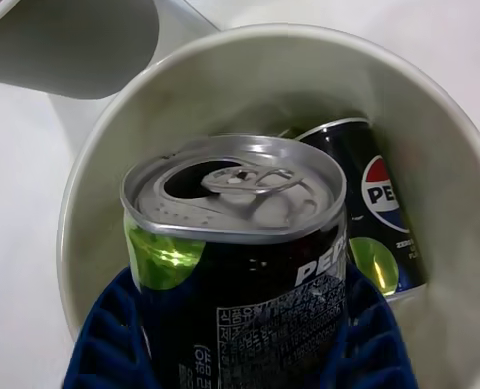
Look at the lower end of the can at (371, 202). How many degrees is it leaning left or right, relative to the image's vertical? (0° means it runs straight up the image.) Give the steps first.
Ends: lower (398, 297); upper (346, 116)
Result: right by 16 degrees
